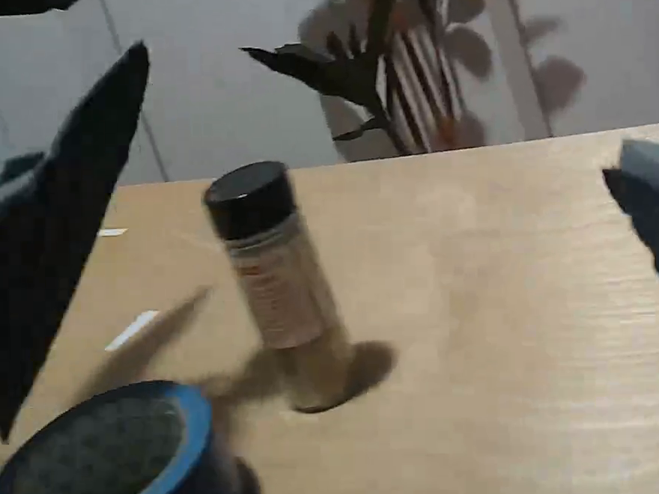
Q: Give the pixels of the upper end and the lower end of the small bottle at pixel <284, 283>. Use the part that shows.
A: <241, 166> and <332, 406>
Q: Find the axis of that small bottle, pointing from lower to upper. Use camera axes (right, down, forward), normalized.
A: (-0.32, -0.85, -0.43)
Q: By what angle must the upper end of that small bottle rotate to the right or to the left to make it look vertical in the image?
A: Turn it right by 21°.
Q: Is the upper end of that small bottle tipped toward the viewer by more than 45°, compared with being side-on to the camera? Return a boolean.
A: False
